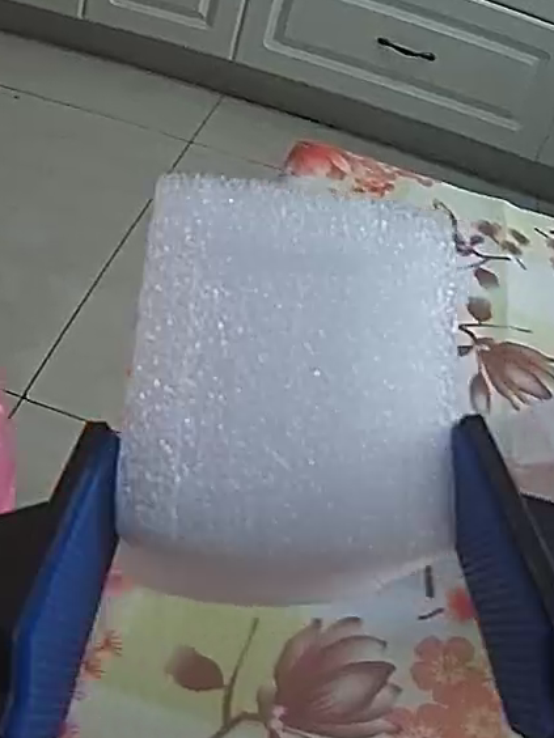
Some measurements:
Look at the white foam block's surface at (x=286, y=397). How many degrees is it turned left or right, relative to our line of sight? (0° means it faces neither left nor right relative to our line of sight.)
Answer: Right by 11°
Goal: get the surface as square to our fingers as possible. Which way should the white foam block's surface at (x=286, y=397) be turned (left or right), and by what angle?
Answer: Turn it left by 13°
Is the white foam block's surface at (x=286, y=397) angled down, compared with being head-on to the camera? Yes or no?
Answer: No
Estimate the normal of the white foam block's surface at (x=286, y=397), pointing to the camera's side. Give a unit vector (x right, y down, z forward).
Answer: (0.16, -0.34, -0.93)
